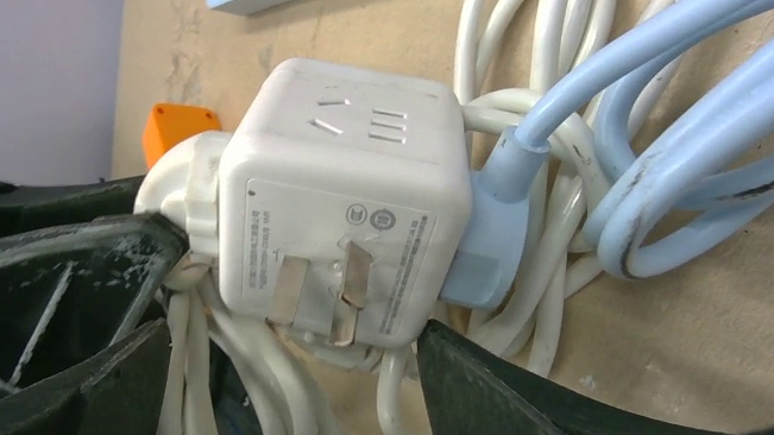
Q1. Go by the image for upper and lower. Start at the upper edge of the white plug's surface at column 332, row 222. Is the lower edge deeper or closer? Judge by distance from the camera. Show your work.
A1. Normal (right, down, forward): (0.00, 0.47, -0.88)
Result: Deeper.

